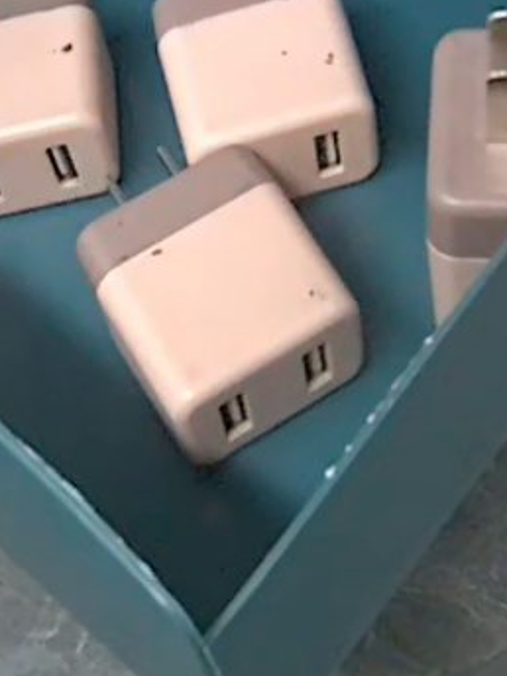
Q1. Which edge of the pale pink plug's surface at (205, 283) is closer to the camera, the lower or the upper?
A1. The lower edge.

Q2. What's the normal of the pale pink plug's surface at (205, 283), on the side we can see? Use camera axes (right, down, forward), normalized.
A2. (-0.13, -0.48, -0.87)

